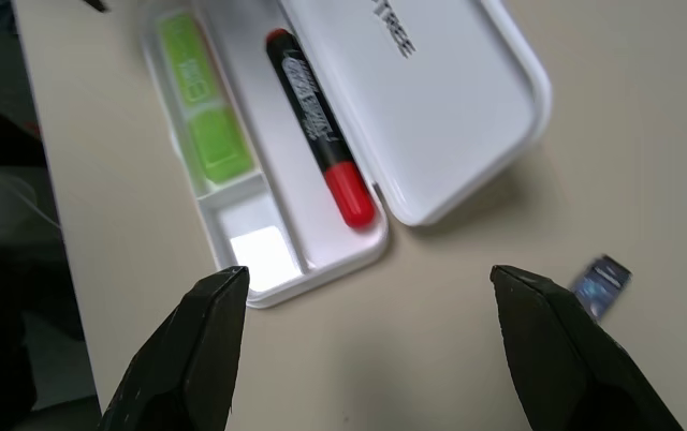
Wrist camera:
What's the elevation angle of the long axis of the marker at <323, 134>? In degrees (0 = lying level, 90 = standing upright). 1°
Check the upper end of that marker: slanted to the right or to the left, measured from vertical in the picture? left
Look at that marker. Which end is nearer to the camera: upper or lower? lower
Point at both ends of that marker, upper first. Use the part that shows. <276, 30> and <364, 227>
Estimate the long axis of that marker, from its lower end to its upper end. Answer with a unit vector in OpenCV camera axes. (-0.38, -0.87, 0.32)
